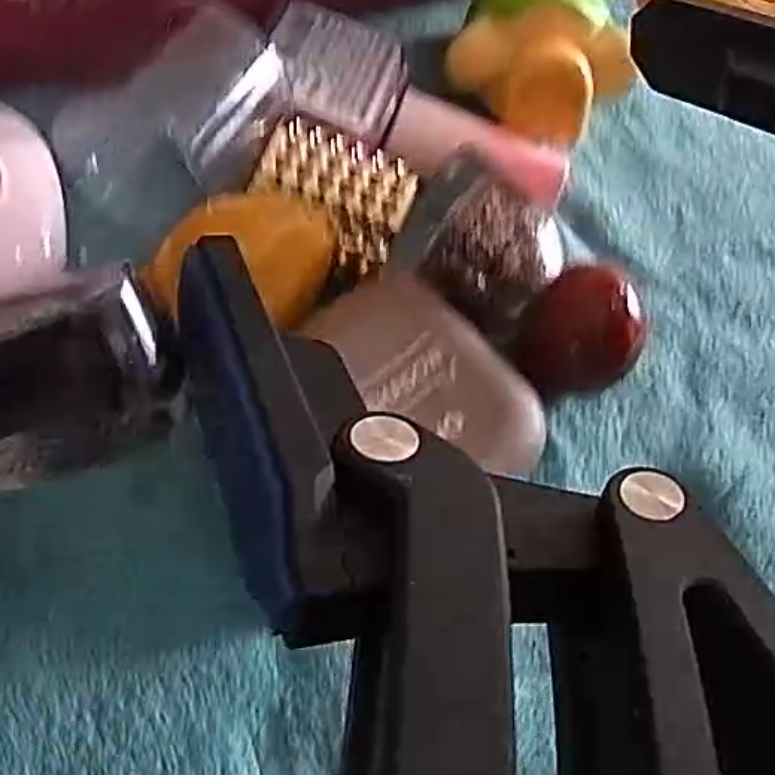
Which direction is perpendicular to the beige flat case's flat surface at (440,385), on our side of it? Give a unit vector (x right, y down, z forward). (0.34, -0.42, -0.84)
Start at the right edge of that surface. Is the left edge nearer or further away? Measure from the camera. Nearer.
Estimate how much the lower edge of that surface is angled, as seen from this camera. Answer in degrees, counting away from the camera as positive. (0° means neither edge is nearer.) -27
